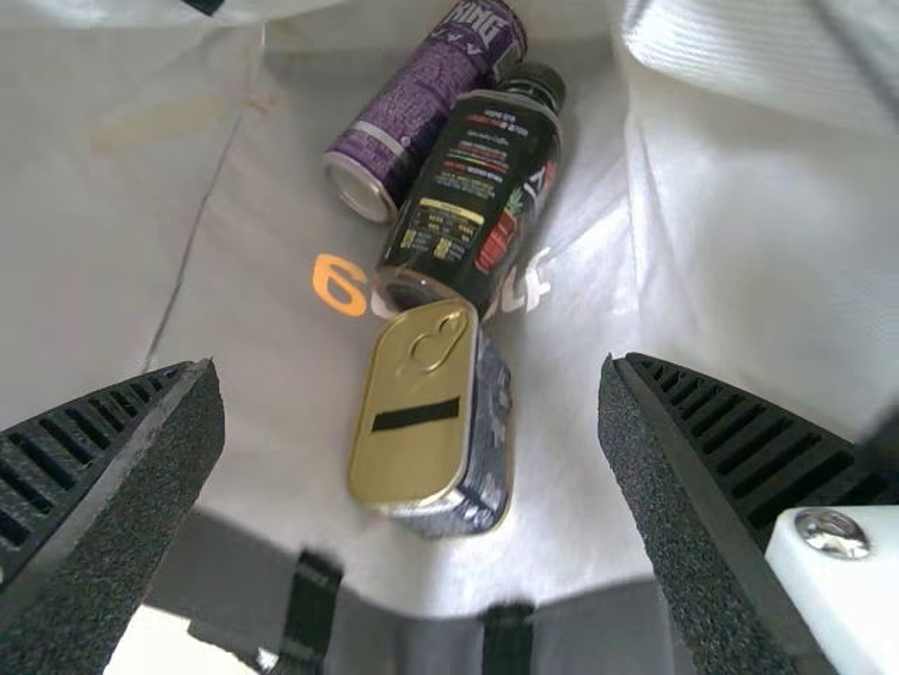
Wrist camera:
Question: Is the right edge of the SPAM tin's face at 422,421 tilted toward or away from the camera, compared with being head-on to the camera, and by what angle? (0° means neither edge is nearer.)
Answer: Toward by 22°

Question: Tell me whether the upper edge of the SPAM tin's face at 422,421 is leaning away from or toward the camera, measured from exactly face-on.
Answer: Away

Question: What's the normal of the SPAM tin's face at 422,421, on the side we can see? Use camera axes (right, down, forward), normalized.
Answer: (-0.31, -0.46, -0.84)

